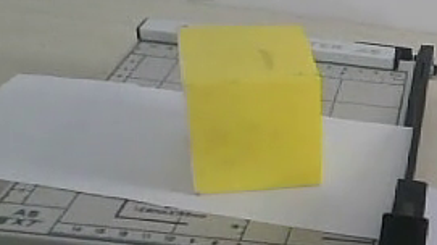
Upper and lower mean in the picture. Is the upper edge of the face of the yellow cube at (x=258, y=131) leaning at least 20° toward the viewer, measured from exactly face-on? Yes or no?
yes
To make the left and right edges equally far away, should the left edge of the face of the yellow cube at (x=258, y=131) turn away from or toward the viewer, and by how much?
turn it 8° away from the viewer
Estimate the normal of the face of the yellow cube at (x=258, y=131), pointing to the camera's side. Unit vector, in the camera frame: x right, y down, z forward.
(0.08, 0.47, -0.88)
